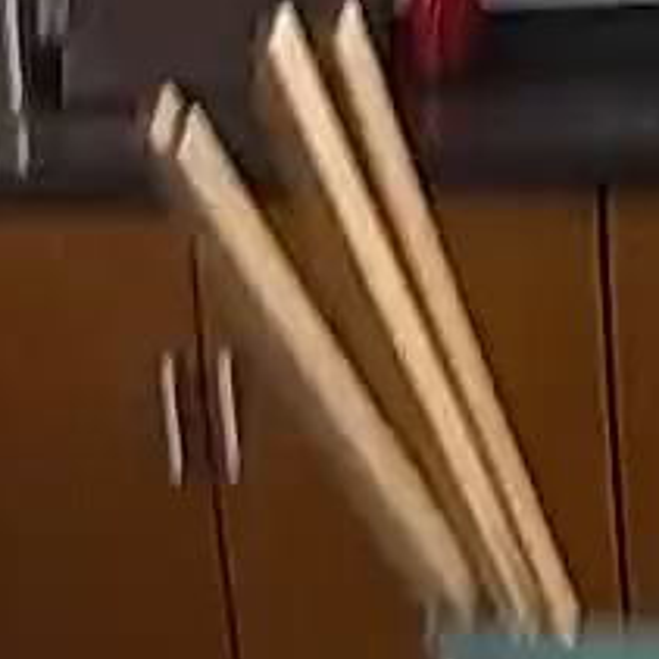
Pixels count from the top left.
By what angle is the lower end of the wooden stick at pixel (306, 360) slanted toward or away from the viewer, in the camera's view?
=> Away from the viewer by 22 deg
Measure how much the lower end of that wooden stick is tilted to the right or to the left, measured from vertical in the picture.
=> To the right by 31 deg
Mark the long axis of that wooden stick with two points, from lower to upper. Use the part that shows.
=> (469, 620) and (153, 94)
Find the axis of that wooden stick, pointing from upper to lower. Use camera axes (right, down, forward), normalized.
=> [0.49, 0.80, 0.35]
